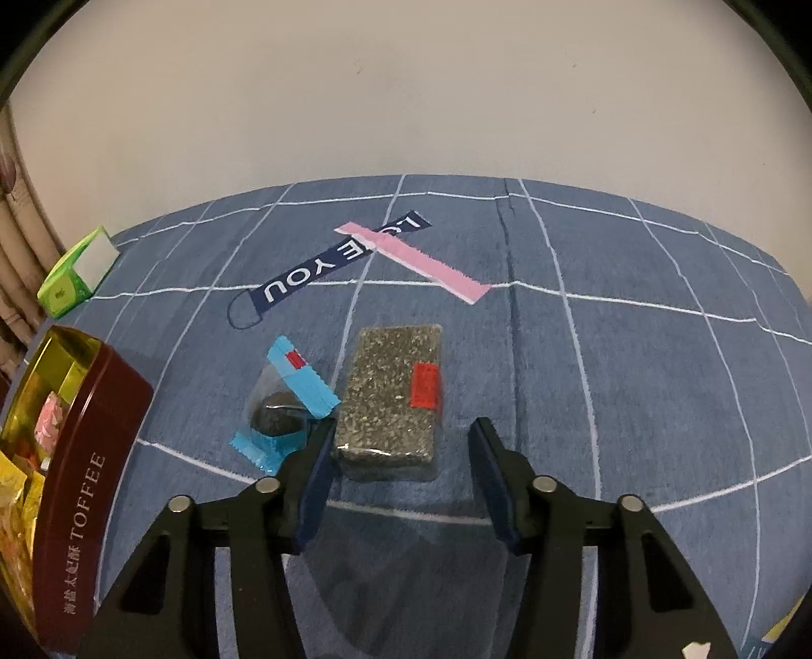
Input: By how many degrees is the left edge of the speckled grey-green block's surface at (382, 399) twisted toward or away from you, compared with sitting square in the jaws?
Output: Away by 6 deg
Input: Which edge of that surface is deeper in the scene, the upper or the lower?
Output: Upper
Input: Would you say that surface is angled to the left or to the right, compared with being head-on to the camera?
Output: Left
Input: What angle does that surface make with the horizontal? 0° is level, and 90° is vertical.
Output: 2 deg
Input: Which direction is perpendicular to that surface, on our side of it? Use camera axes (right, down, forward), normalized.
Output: (-0.09, -0.66, -0.74)
